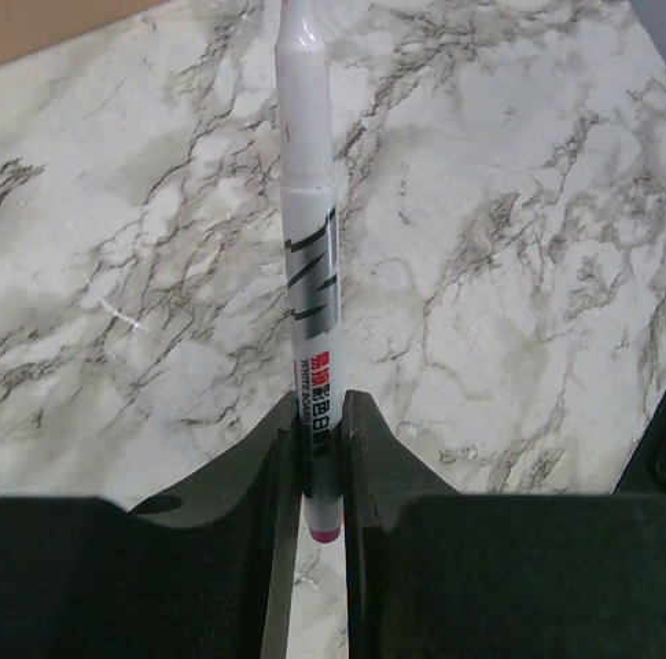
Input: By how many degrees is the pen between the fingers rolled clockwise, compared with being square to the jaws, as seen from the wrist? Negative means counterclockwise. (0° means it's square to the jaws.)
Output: 0
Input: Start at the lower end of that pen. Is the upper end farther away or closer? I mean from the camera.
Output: closer
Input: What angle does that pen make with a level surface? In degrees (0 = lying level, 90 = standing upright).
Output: 38°
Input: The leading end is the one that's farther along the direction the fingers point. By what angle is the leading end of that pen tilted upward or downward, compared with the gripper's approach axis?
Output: 73° up
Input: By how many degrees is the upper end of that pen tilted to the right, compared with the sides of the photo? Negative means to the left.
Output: -3
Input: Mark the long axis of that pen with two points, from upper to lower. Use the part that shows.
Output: x=299, y=0 and x=326, y=542
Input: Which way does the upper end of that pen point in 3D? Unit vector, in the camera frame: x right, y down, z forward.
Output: x=-0.02, y=-0.85, z=-0.53
